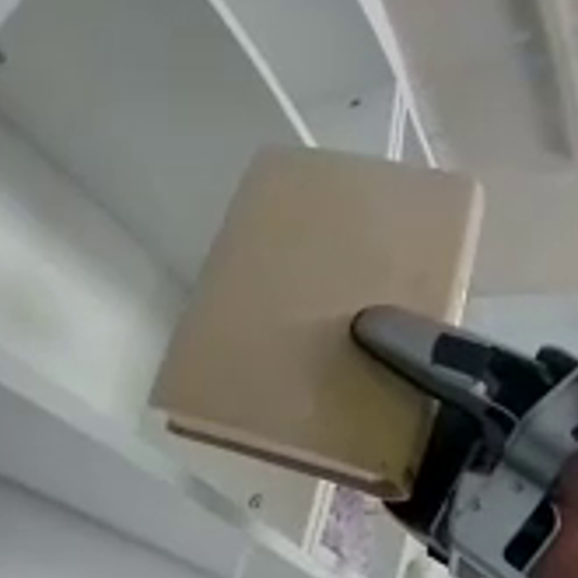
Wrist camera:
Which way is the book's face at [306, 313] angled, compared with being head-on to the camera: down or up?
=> Up.
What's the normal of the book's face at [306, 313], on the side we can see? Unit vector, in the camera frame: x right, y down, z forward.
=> (-0.03, -0.57, -0.82)
